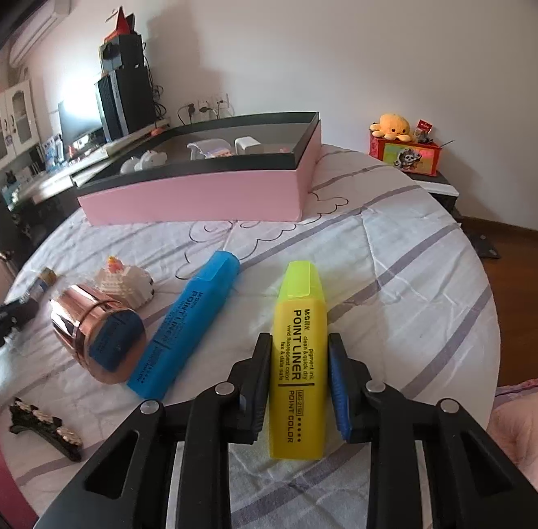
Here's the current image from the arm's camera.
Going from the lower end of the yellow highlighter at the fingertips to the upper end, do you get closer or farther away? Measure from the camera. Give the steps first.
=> Ends: upper [302, 260]; lower [293, 459]
Axis, lower to upper (right, down, forward): x=0.11, y=-0.73, z=0.68
Result: farther away
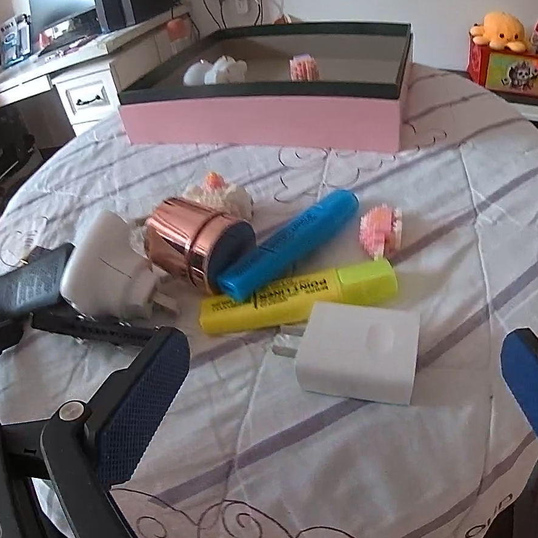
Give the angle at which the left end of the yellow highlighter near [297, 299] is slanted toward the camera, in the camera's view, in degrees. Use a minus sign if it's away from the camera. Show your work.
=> Ends: left [199, 322]; right [394, 272]
Axis, right to left (right, down, forward): x=-0.96, y=0.25, z=0.12
Result: -4
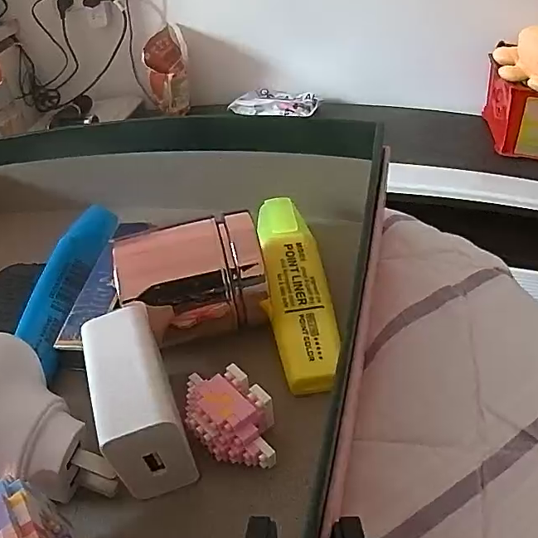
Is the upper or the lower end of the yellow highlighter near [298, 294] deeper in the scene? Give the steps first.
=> Ends: upper [276, 197]; lower [320, 393]
Axis, lower to upper (right, down, forward): x=-0.13, y=-0.70, z=0.70
Result: upper
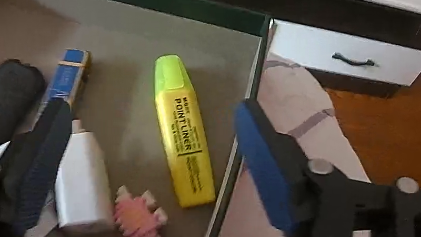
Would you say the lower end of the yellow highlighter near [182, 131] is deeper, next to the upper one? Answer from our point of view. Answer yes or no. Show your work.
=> Ends: lower [199, 206]; upper [164, 55]
Axis, upper to lower (right, down, forward): x=0.26, y=0.91, z=-0.33
Result: no
